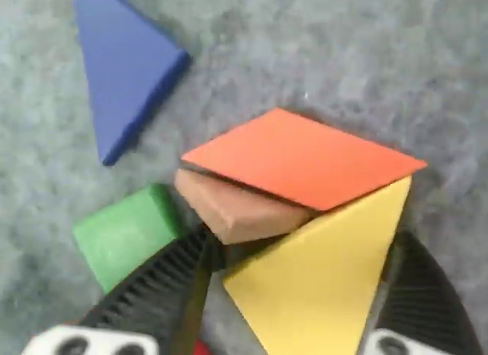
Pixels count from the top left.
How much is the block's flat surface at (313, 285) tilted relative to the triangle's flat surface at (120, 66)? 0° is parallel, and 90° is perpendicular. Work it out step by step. Normal (right, down, forward): [-0.04, 0.23, -0.97]
Other normal: [-0.17, 0.16, -0.97]
Result: 8 degrees
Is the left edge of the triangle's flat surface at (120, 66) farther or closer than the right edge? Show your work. Normal (right, down, forward): [-0.17, 0.16, -0.97]
Result: Farther
